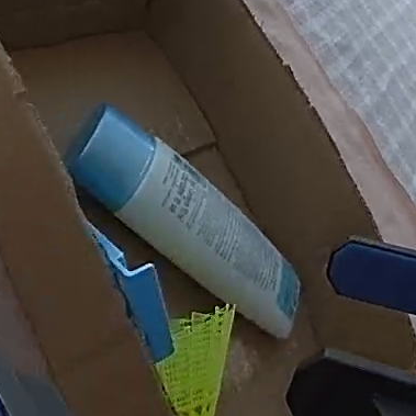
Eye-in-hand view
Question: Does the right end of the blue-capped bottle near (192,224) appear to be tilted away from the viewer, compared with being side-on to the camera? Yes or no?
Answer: yes

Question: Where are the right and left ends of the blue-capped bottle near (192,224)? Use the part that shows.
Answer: (299,322) and (78,130)

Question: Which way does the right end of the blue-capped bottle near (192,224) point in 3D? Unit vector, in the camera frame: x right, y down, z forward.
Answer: [0.71, 0.58, 0.40]

